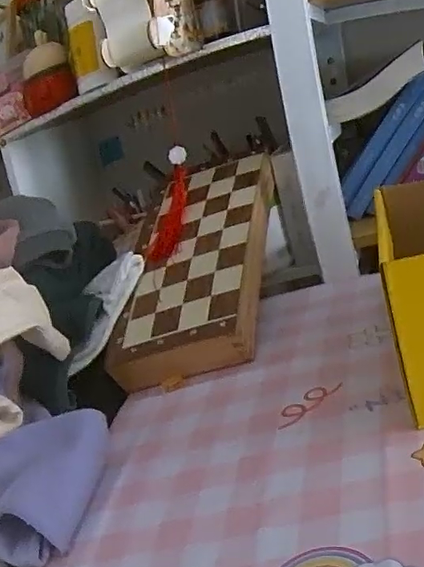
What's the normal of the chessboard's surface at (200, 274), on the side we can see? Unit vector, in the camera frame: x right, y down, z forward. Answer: (-0.41, -0.66, -0.63)
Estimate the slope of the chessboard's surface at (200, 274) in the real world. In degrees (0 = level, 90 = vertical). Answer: 25 degrees
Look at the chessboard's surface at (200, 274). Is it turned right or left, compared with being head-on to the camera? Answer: left
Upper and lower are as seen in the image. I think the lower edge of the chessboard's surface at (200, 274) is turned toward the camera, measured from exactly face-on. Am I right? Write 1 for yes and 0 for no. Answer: 1
